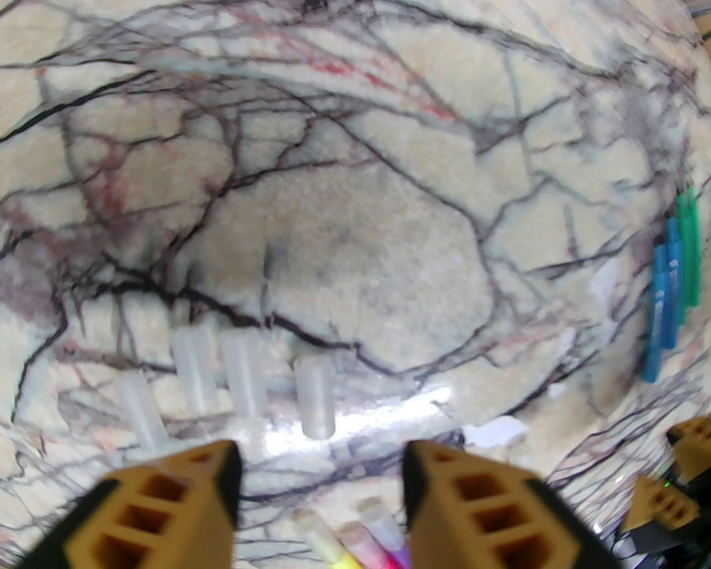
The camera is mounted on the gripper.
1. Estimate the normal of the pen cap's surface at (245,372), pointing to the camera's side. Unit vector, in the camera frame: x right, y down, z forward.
(0.24, 0.16, -0.96)
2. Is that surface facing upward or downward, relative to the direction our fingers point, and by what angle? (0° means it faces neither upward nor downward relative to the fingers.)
20° up
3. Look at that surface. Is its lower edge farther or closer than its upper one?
farther
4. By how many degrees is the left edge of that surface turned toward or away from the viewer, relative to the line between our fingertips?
6° toward
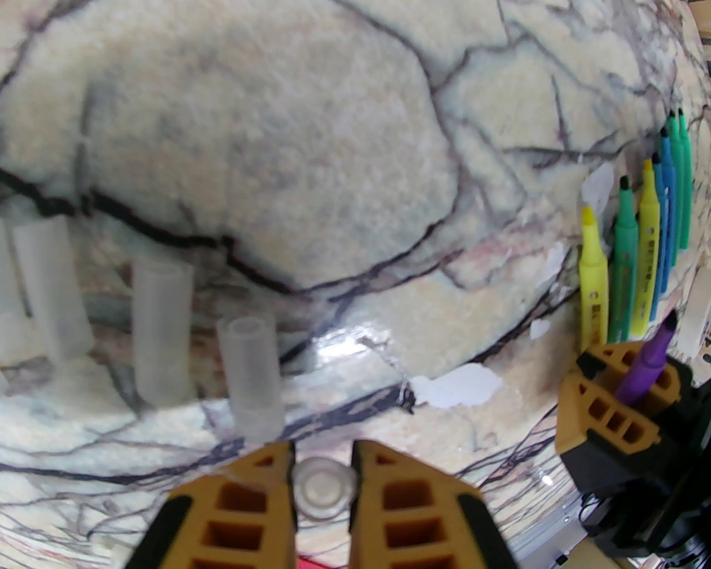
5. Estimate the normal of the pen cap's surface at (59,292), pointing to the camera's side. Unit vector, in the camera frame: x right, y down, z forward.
(0.47, 0.37, -0.80)
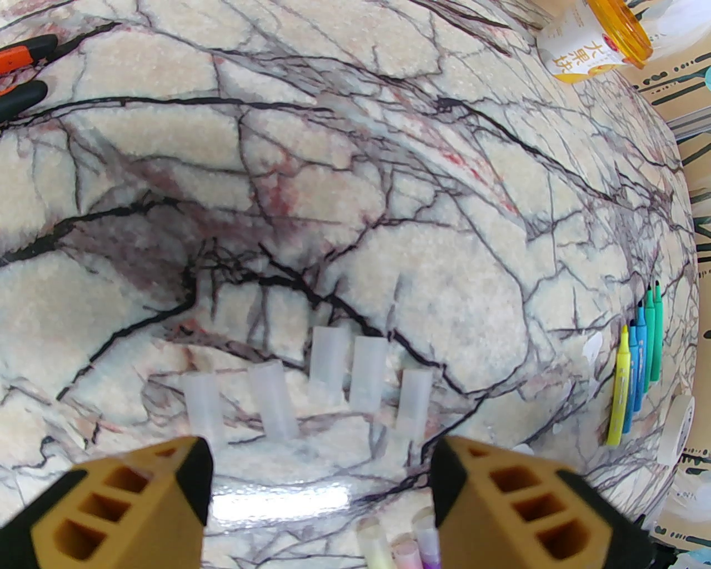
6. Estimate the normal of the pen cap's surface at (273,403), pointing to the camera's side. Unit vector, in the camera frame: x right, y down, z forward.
(0.39, -0.06, -0.92)
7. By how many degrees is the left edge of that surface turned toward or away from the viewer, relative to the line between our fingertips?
15° toward
